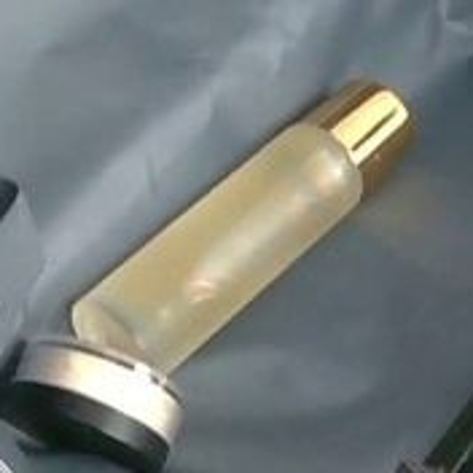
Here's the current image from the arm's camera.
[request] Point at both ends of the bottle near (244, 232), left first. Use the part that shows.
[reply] (98, 361) and (398, 97)
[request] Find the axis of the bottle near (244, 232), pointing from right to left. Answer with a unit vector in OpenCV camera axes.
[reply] x=-0.67, y=0.58, z=-0.46
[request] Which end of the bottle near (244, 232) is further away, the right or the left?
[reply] the right end
